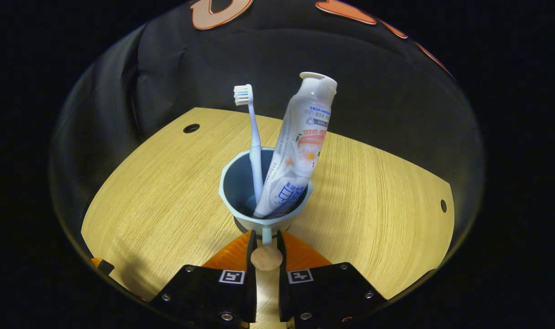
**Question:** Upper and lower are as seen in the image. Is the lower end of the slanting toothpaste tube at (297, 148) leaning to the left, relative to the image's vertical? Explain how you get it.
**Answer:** Ends: lower (268, 221); upper (320, 74)
Result: yep

